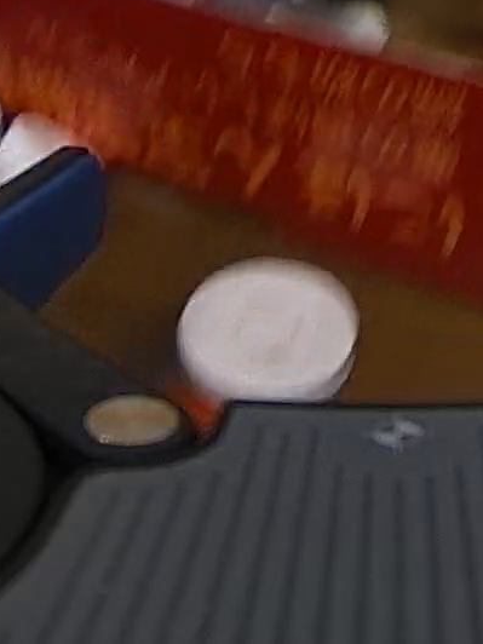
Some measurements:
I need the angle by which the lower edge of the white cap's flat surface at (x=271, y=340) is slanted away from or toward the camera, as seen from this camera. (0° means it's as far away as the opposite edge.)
Toward by 40 degrees
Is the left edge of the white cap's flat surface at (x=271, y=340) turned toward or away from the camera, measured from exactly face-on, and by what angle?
Away by 1 degree
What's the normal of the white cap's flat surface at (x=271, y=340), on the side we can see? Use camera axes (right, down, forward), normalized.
x=-0.04, y=-0.66, z=-0.75
